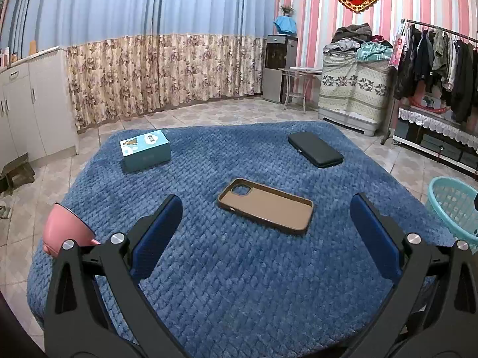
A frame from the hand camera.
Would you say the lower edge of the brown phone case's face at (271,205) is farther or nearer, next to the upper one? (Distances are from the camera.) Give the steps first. Normal (right, down, forward): (0.00, -0.81, -0.59)
Result: nearer
